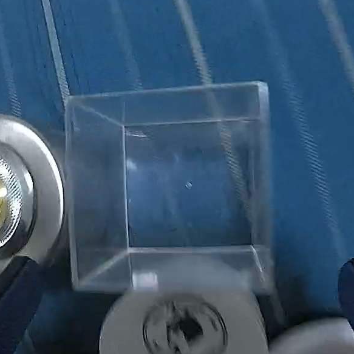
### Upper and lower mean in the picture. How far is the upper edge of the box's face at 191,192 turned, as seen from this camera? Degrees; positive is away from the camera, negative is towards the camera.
-2

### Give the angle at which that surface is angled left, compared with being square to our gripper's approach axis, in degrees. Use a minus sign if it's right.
7

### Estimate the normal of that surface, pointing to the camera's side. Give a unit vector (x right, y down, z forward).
x=-0.15, y=0.00, z=-0.99

